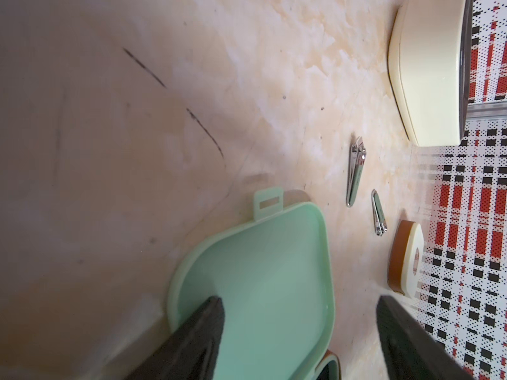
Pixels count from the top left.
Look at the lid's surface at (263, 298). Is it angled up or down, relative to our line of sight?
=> down
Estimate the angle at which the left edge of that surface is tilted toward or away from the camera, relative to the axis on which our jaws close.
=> toward the camera by 51 degrees
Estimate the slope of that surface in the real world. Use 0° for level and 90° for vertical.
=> 1 degree
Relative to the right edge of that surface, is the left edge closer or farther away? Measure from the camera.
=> closer
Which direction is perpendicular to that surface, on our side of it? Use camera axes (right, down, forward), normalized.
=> x=0.64, y=0.09, z=-0.77
